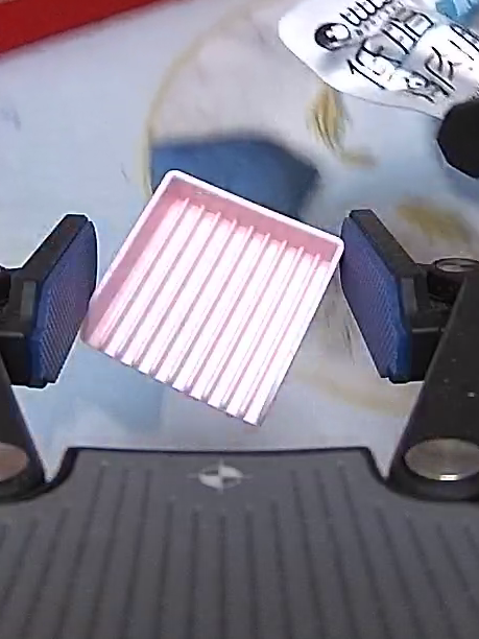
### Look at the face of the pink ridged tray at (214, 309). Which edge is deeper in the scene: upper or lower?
The upper edge.

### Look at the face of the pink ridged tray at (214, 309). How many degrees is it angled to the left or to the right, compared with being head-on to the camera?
0°.

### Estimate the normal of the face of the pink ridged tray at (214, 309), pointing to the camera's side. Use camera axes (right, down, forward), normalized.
[0.02, -0.28, -0.96]

